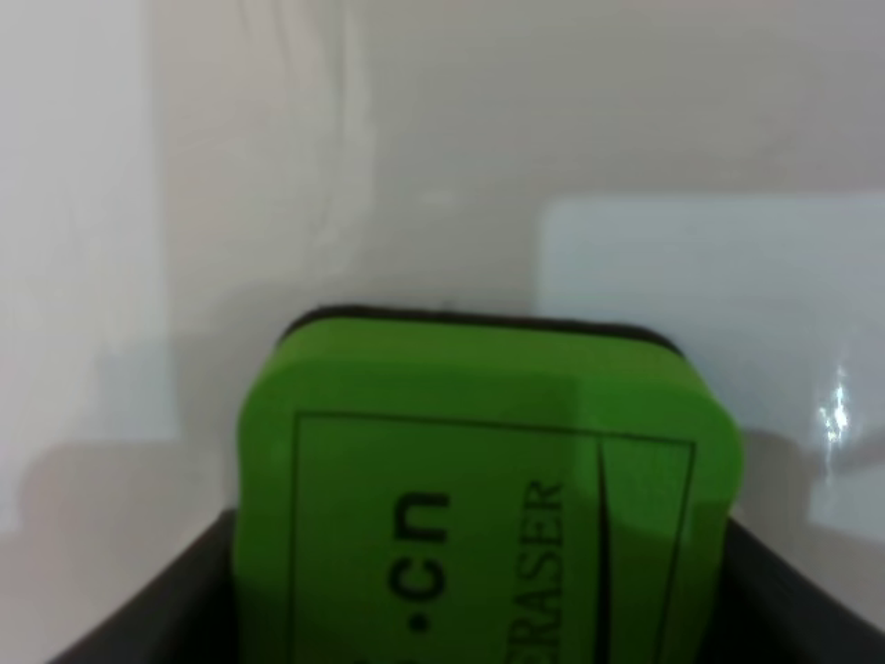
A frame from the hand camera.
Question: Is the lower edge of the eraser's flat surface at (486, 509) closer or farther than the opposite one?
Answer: Farther.

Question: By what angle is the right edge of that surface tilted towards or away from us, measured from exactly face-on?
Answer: 3° away from us.

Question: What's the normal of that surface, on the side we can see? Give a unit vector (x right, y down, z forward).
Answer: [-0.01, 0.32, -0.95]

